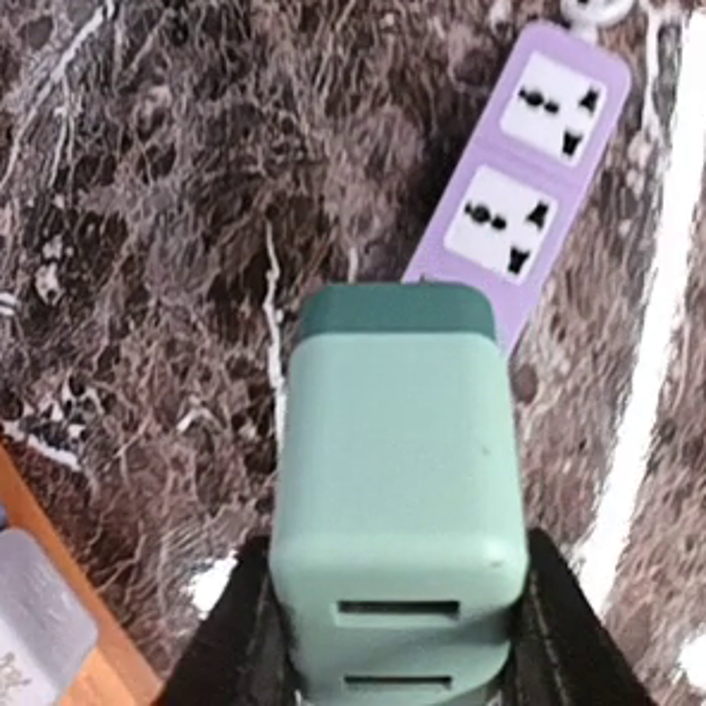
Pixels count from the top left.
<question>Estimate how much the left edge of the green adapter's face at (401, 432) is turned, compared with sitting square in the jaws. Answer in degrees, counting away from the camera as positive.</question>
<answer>-1</answer>
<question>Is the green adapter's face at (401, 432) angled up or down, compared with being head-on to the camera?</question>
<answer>up</answer>
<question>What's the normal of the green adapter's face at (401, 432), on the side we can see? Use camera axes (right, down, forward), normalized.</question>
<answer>[-0.03, -0.71, -0.70]</answer>
